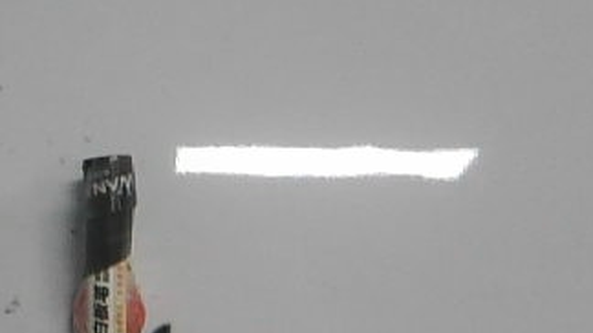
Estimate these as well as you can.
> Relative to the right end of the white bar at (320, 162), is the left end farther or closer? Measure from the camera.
Closer
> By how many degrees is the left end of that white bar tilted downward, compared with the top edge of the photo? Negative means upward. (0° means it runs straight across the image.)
-1
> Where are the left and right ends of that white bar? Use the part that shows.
(176, 161) and (476, 164)
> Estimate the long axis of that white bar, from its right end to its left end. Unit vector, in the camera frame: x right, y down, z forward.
x=-0.98, y=-0.02, z=-0.20
